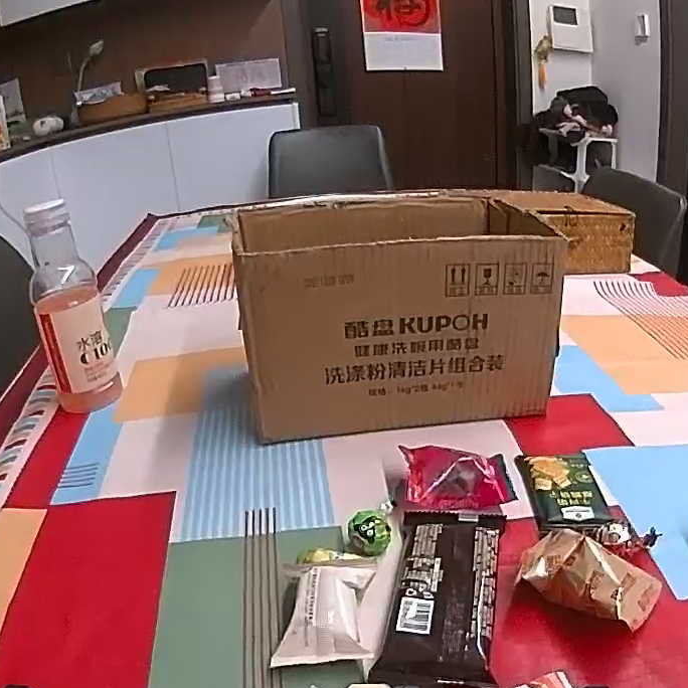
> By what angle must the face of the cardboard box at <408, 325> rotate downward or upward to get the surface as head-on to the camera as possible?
turn it 24° up
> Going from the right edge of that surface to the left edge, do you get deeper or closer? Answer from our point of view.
closer
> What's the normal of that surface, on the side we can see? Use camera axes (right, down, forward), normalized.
[0.14, 0.43, -0.89]
